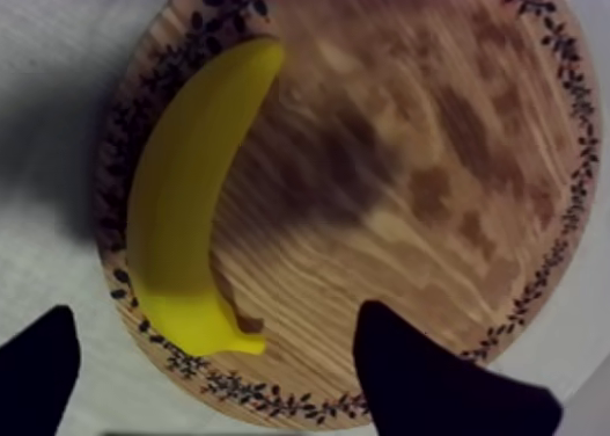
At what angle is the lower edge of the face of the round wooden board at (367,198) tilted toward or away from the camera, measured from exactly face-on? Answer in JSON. {"direction": "away", "degrees": 22}
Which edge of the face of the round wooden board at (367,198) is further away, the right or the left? The right edge.
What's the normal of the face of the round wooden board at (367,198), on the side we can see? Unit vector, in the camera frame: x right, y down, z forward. (0.29, 0.38, -0.88)
